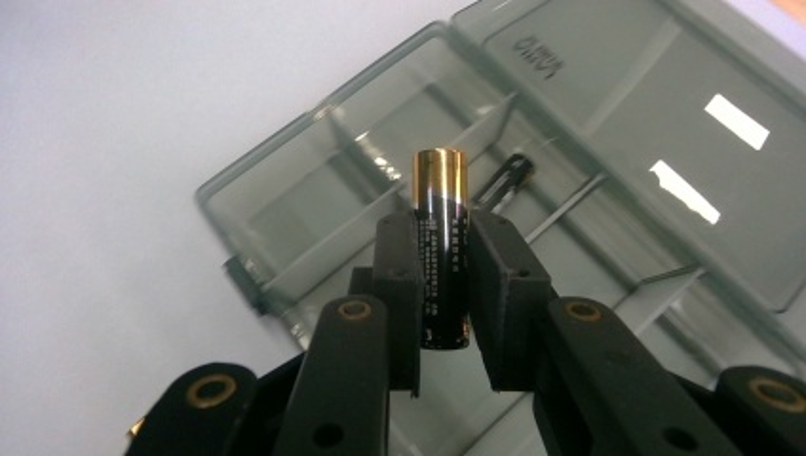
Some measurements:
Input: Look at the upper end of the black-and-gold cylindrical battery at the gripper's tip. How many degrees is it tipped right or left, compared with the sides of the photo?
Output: Left by 2 degrees.
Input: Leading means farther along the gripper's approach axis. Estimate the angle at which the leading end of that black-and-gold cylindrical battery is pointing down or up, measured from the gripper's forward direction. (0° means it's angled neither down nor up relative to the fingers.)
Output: Up by 64 degrees.
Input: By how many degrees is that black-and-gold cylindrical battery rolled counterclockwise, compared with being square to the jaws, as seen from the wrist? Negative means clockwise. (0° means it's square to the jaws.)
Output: 2
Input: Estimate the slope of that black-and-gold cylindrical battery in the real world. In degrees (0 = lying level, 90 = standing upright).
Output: 7 degrees.
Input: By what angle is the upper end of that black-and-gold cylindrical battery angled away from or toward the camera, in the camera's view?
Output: Away from the camera by 6 degrees.
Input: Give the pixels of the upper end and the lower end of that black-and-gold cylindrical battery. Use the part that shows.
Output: (439, 148) and (448, 348)
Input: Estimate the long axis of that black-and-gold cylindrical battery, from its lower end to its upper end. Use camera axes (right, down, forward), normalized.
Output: (-0.03, -0.99, 0.15)
